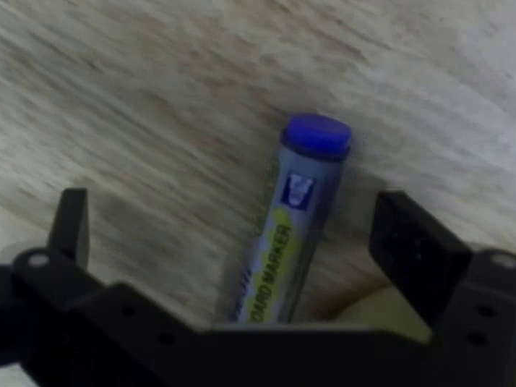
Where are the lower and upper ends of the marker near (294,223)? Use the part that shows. (260,333) and (327,116)
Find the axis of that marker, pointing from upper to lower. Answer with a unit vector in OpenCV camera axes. x=-0.25, y=0.88, z=0.40
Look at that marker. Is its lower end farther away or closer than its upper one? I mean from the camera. farther away
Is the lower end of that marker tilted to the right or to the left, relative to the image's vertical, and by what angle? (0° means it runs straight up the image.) 17 deg to the left
